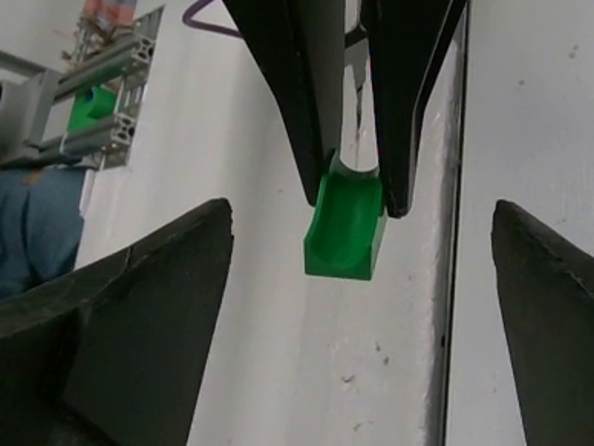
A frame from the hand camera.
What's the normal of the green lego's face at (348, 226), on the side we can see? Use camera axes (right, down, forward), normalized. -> [0.03, -0.44, -0.90]
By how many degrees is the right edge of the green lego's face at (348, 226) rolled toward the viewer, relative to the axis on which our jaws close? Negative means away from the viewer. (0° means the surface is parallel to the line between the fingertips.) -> -9
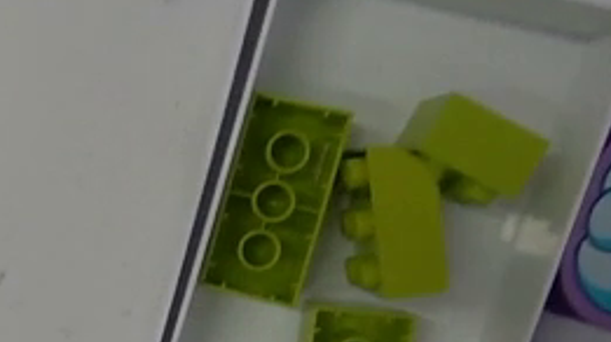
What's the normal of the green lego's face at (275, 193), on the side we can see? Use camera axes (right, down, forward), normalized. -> [0.16, -0.07, -0.99]
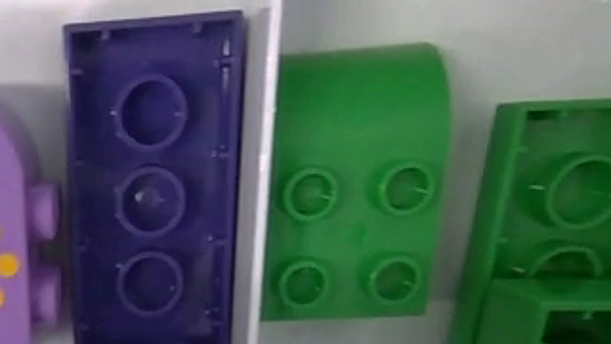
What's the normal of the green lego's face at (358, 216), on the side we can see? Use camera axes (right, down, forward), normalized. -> [0.23, 0.04, -0.97]
